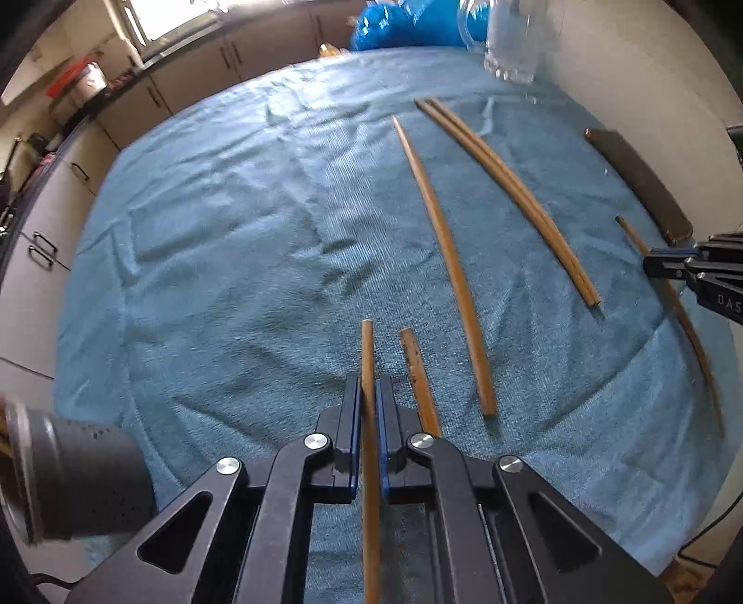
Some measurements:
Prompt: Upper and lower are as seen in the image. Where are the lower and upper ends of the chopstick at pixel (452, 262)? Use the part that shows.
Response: (491, 415) and (394, 116)

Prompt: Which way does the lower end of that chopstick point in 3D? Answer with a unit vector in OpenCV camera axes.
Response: [0.15, 0.90, -0.41]

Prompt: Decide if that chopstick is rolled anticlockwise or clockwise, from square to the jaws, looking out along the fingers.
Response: Anticlockwise

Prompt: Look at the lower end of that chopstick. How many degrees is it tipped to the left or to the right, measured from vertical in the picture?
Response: 18° right

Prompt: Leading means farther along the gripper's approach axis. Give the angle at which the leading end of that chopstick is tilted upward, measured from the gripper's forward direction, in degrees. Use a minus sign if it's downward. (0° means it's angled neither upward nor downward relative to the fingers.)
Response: 52

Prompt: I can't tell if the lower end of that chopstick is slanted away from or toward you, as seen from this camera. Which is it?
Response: Toward

